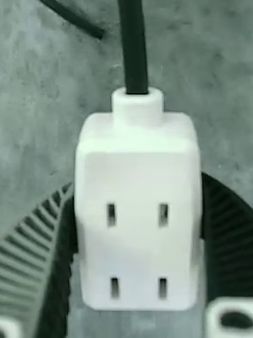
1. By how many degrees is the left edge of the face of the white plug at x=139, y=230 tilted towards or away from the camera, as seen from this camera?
away by 3 degrees
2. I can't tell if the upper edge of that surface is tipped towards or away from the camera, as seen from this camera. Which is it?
towards
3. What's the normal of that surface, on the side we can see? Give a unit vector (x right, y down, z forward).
(-0.07, 0.39, -0.92)
